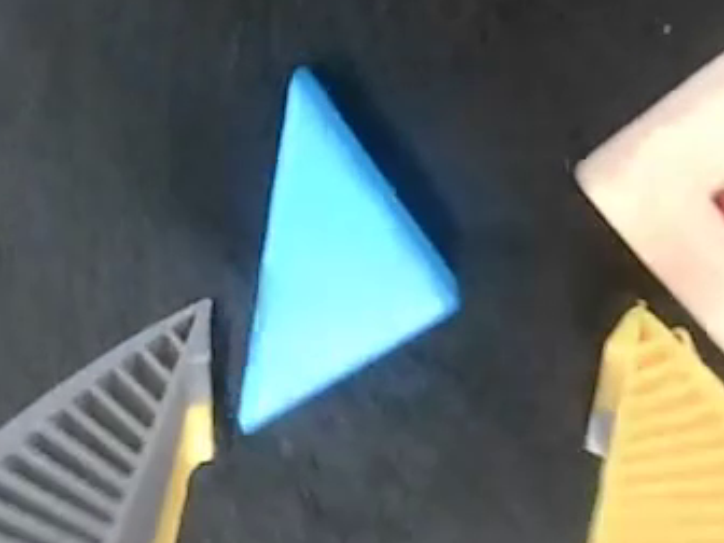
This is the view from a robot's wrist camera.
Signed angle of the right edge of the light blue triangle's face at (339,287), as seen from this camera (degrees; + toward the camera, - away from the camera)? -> 5
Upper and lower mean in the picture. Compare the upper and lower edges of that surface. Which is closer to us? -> upper
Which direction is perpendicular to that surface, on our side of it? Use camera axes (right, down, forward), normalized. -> [-0.05, 0.37, -0.93]
